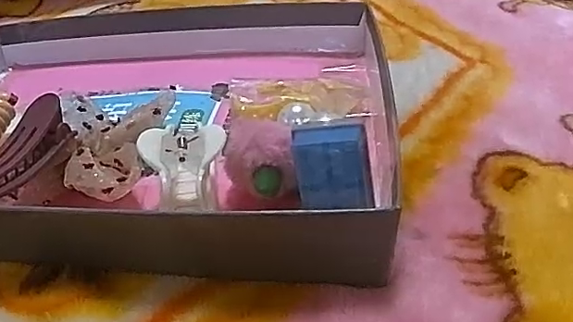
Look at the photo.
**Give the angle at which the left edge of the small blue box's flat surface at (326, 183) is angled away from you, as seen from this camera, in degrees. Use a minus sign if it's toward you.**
7

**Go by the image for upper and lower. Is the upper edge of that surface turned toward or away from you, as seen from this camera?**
Toward

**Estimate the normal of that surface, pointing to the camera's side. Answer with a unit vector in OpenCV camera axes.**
[-0.18, 0.36, -0.92]

